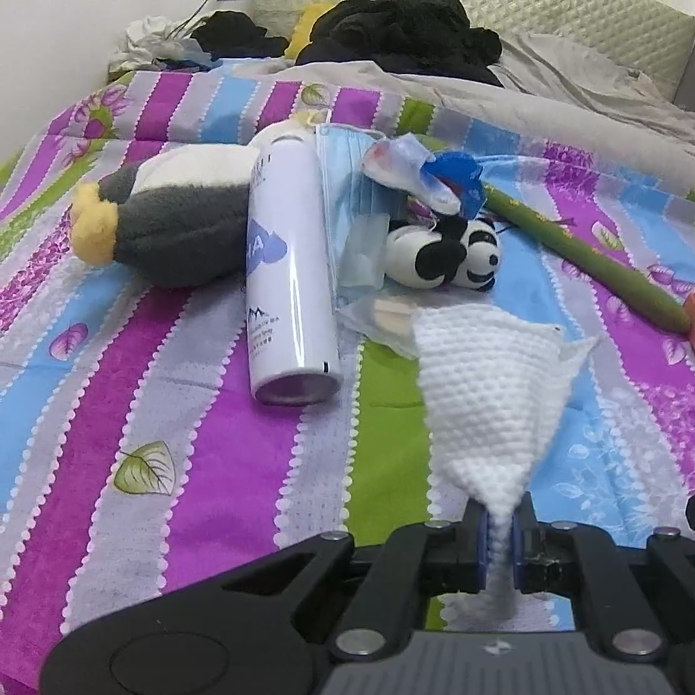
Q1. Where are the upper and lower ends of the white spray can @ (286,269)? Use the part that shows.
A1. (289,135) and (296,405)

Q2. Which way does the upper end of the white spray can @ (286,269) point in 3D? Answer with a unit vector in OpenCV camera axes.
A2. [-0.13, -0.89, 0.45]

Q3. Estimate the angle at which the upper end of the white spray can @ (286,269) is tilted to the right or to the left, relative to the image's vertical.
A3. 1° left

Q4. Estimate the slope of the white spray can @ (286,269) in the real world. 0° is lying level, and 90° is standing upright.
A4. 21°

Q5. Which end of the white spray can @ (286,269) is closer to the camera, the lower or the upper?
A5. Lower

